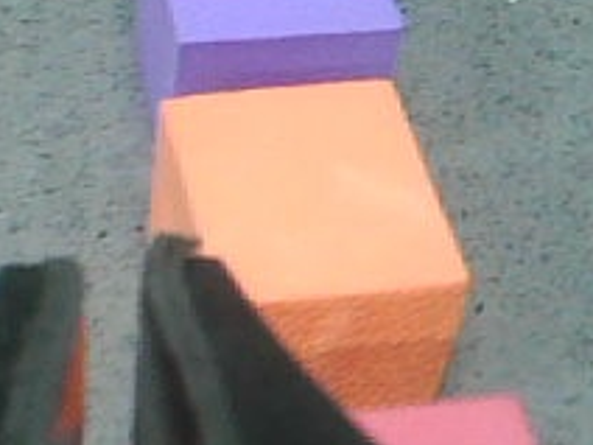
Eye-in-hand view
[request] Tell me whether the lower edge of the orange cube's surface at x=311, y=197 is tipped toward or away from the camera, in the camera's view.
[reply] Toward the camera
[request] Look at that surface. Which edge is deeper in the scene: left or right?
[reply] The right edge
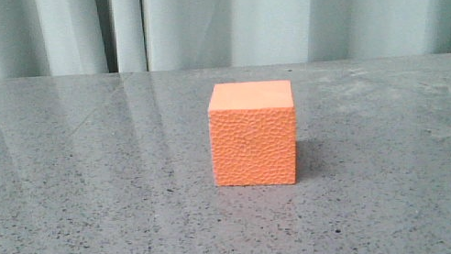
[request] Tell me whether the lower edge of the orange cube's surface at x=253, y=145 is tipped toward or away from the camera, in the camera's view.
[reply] Away from the camera
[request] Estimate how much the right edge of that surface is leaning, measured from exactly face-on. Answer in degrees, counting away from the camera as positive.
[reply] -1
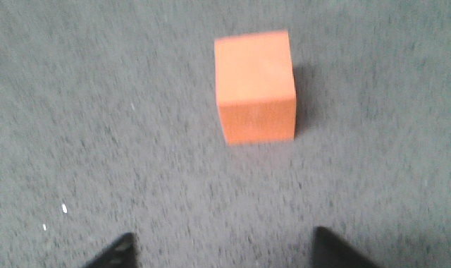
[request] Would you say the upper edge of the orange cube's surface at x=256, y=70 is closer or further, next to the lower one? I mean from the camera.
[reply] Further
